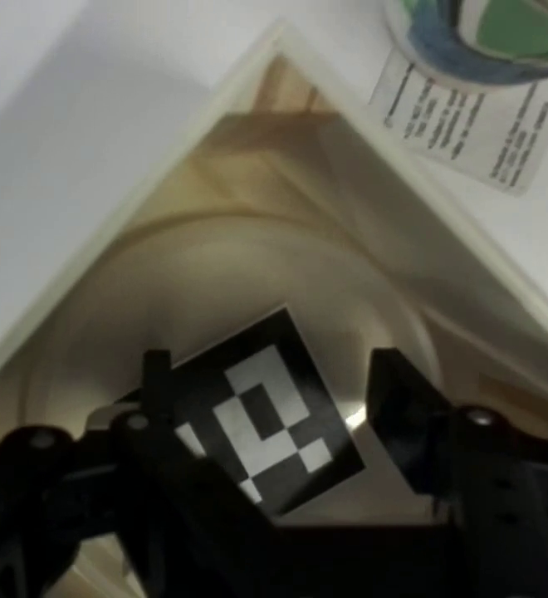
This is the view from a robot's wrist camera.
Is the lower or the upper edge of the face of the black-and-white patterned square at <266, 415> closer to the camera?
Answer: Upper.
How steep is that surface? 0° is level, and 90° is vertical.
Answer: 4 degrees.
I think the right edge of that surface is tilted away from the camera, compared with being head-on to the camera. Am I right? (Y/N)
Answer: Y
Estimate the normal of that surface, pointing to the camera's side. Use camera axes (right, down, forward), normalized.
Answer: (0.28, 0.09, -0.96)
